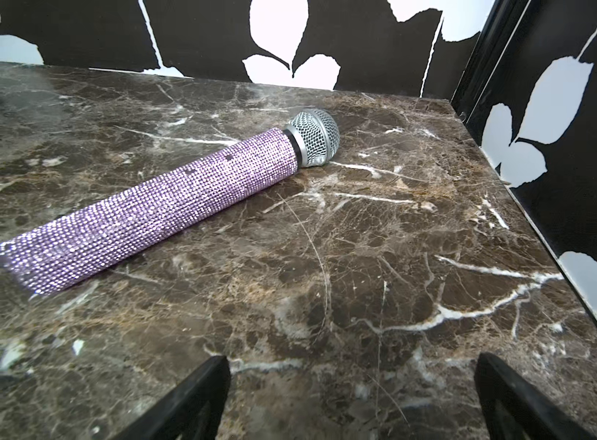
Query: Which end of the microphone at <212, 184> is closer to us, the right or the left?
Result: Left.
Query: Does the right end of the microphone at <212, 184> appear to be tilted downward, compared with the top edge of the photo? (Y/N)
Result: N
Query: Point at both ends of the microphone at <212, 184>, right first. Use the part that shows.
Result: <336, 124> and <16, 280>
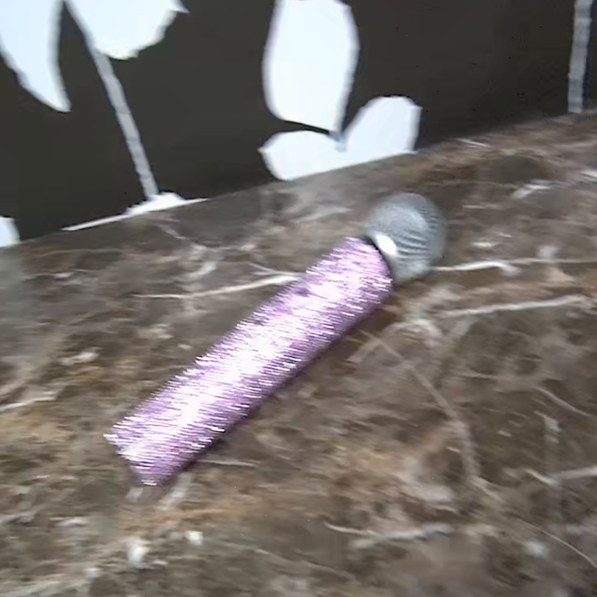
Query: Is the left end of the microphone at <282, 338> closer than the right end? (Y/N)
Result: Y
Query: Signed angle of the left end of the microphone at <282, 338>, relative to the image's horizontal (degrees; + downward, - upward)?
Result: 39
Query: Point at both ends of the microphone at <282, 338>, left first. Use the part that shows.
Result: <128, 464> and <439, 209>
